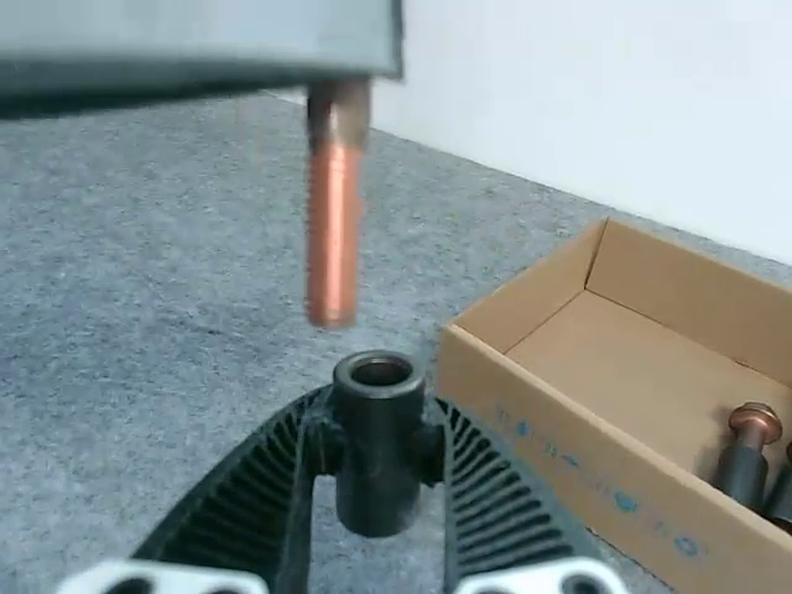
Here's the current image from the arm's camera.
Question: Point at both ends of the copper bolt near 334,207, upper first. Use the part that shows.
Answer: 339,78 and 330,327

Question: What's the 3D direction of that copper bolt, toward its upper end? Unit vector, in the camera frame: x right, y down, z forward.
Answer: x=0.02, y=-0.99, z=0.14

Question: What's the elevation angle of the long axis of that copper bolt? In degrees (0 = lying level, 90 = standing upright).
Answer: 46 deg

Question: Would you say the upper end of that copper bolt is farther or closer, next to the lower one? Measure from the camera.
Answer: farther

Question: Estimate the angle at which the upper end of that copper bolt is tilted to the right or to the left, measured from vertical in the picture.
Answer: right by 2 deg

